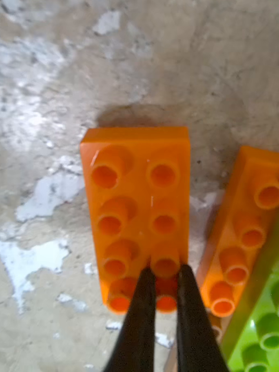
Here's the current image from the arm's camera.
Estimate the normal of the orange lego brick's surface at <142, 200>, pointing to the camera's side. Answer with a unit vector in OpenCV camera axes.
[-0.07, 0.52, -0.85]

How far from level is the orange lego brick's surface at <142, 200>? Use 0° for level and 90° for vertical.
4 degrees

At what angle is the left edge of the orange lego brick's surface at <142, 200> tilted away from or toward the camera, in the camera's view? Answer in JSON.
{"direction": "away", "degrees": 4}

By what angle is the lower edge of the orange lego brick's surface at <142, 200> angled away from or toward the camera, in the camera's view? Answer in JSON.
{"direction": "away", "degrees": 34}

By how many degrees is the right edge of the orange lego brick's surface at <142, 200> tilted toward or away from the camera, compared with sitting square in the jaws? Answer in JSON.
{"direction": "none", "degrees": 0}

